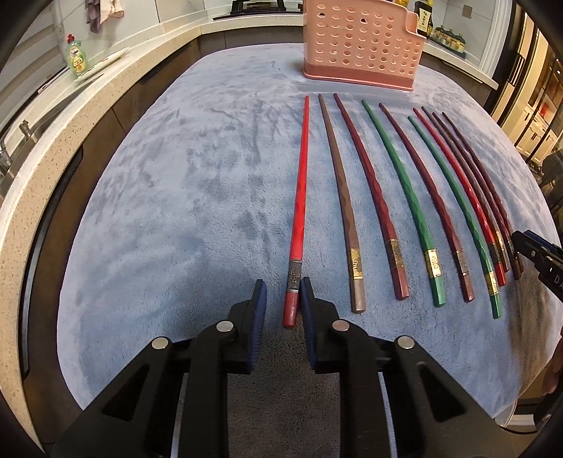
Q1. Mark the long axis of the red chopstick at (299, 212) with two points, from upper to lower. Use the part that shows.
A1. (306, 95) and (288, 328)

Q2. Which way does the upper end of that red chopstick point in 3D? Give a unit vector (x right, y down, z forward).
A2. (0.11, -0.88, 0.47)

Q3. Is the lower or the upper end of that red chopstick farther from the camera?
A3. Upper

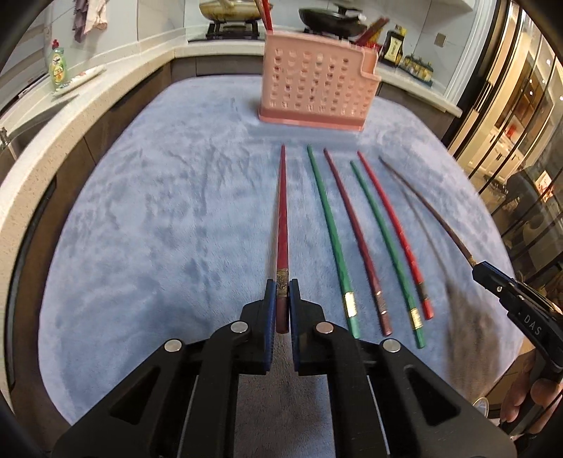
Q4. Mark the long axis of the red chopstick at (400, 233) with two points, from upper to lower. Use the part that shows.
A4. (358, 151) and (430, 319)

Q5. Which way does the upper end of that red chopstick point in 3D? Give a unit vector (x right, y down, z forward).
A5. (-0.13, -0.83, 0.54)

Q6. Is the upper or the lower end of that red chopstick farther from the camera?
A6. Upper

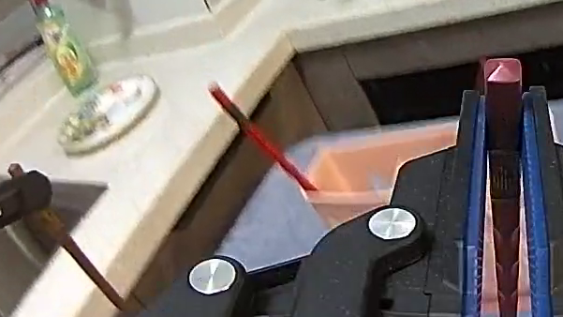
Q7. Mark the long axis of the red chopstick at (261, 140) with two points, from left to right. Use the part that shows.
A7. (209, 86) and (315, 192)

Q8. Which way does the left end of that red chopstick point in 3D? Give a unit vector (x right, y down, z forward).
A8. (-0.68, -0.65, -0.33)

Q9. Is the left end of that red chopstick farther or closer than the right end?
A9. Closer

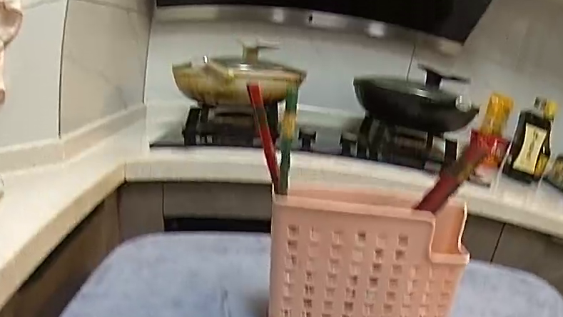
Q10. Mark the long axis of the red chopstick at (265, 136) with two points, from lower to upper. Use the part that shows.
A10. (279, 191) and (252, 82)

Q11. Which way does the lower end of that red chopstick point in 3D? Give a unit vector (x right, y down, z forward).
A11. (0.23, 0.95, 0.19)

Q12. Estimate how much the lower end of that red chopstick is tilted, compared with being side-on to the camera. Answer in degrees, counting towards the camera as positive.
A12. -8

